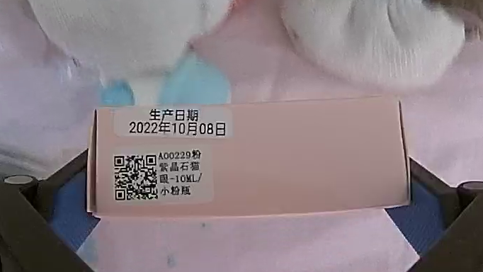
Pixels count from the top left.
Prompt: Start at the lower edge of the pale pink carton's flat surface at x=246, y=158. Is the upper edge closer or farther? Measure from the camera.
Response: Farther.

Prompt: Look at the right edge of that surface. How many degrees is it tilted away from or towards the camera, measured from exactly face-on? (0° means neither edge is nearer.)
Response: Away from the camera by 1 degree.

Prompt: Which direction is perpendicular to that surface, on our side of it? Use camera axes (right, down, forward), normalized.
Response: [0.00, -0.23, -0.97]

